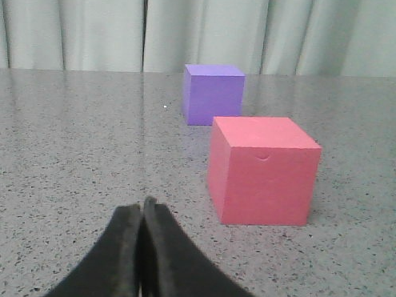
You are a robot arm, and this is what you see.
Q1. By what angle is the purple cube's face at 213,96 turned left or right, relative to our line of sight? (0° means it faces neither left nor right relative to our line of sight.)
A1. right by 11°

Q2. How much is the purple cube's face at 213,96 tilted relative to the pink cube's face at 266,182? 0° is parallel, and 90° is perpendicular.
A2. 1°

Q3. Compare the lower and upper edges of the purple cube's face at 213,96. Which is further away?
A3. the lower edge

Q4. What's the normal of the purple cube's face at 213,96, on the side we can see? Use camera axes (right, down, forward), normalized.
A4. [0.14, 0.43, -0.89]

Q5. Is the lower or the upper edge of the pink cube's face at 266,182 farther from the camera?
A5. the lower edge

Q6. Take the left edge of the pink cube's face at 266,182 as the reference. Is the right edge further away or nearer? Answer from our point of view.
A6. further away

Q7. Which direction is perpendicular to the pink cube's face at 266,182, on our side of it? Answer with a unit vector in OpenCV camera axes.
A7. [0.13, 0.41, -0.90]

